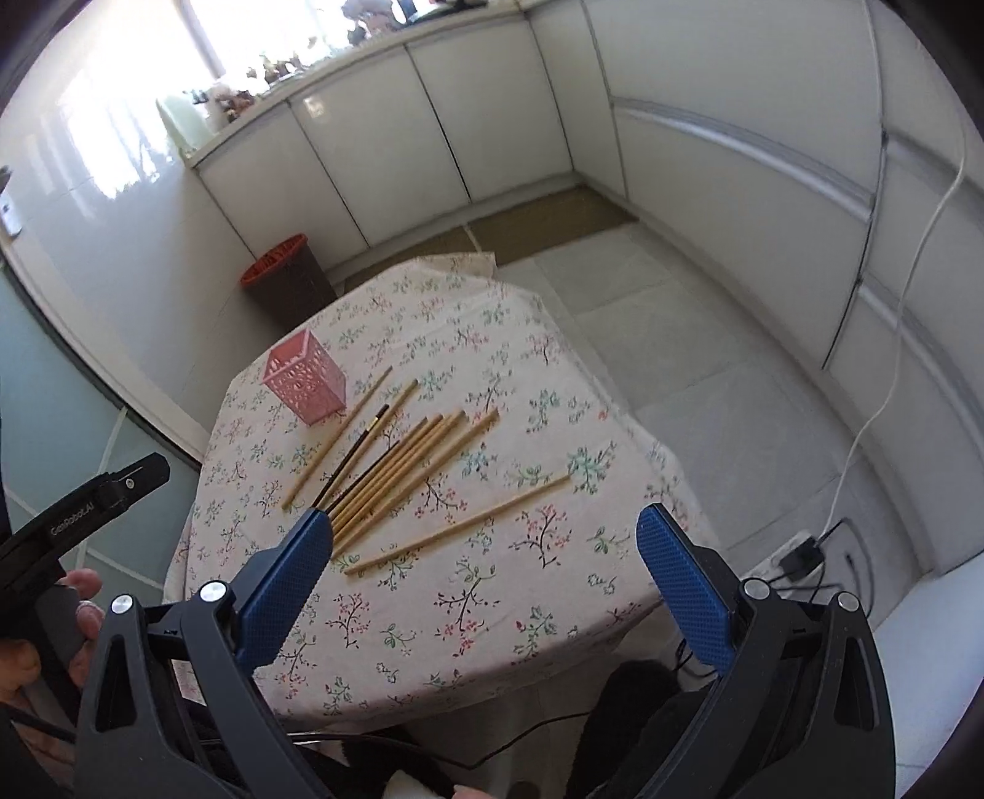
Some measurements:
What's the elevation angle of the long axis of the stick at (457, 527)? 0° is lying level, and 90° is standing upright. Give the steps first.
Ends: right (568, 475); left (343, 573)
Axis, left to right (right, down, forward): x=0.90, y=-0.43, z=0.02
Up: x=-0.29, y=-0.59, z=-0.75
Result: 2°
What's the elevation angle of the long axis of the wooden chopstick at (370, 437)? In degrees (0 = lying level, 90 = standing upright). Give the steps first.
Ends: lower (326, 496); upper (417, 380)
Axis, upper to lower (right, down, forward): x=-0.54, y=0.75, z=-0.38
Up: x=-0.29, y=-0.59, z=-0.75
Result: 0°
